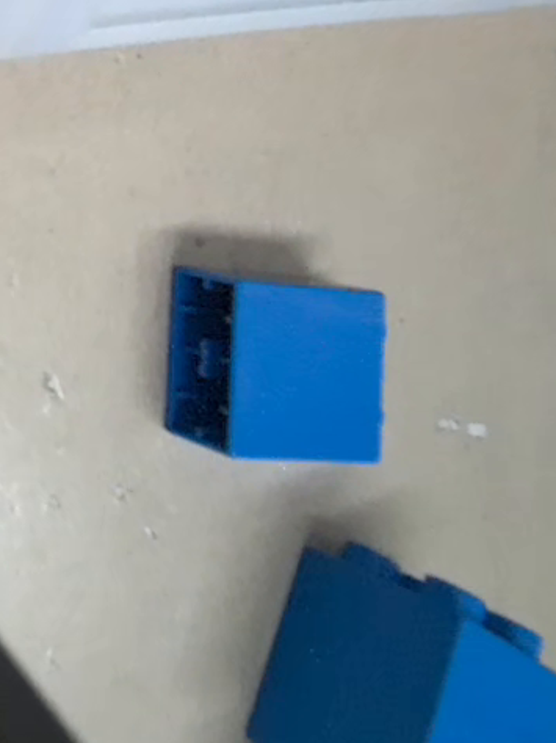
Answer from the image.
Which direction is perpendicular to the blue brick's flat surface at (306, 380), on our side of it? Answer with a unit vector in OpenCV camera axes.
x=0.71, y=0.18, z=-0.68
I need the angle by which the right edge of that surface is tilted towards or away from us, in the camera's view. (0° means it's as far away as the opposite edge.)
47 degrees away from us
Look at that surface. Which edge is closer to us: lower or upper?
the upper edge
